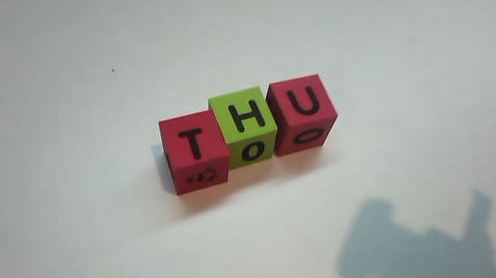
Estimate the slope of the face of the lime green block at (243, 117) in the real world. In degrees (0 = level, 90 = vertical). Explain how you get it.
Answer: Normal (right, down, forward): (0.07, -0.54, -0.84)
Up: (0.07, -0.54, -0.84)
Result: 0 degrees
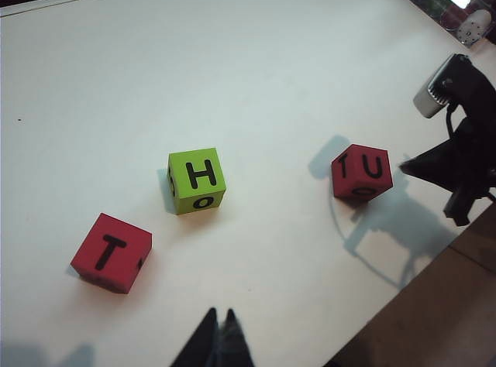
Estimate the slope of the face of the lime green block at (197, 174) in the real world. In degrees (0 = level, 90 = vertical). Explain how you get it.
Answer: Normal (right, down, forward): (0.24, -0.41, -0.88)
Up: (0.24, -0.41, -0.88)
Result: 0 degrees
